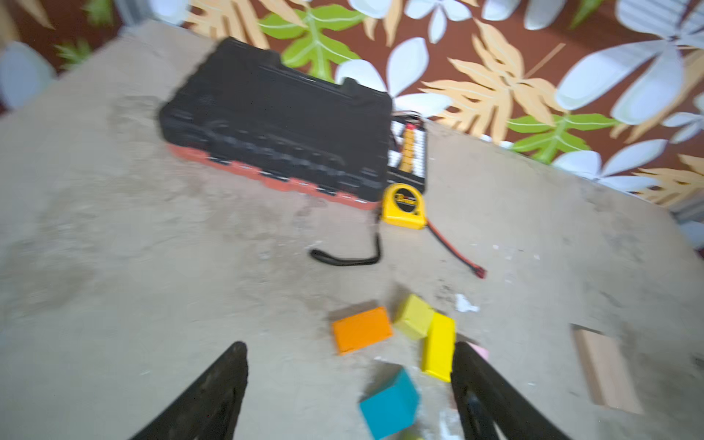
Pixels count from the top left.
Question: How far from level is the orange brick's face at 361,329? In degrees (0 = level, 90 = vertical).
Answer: 2 degrees

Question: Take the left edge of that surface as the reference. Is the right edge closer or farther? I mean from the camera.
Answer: farther

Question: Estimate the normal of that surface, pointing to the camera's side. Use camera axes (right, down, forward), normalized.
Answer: x=0.25, y=-0.49, z=-0.84

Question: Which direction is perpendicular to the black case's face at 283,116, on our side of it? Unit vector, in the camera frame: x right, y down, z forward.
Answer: x=0.26, y=-0.52, z=-0.82

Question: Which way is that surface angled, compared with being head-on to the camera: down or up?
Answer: up

